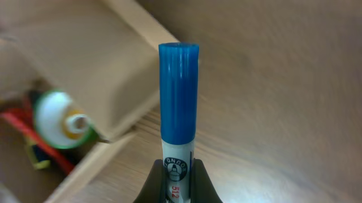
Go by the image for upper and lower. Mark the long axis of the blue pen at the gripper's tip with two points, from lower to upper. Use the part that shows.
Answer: (176, 202) and (179, 43)
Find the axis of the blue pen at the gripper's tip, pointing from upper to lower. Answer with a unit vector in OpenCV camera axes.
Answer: [-0.02, 0.96, 0.27]
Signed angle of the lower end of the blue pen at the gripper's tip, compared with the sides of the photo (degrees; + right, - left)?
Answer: -1
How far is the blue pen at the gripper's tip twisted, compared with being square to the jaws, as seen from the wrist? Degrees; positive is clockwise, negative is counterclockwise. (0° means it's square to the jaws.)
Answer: 1
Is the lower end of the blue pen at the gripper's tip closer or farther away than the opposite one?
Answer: Farther away
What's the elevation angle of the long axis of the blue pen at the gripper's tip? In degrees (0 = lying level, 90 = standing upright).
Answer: 17 deg
